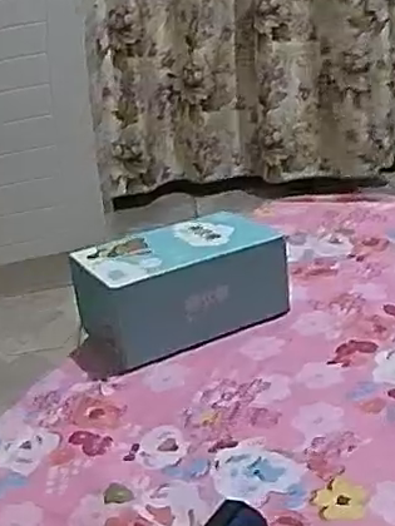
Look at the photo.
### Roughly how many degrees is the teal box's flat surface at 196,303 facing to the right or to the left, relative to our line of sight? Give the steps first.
Normal (right, down, forward): [0.45, 0.20, -0.87]
Result: 28° to the right

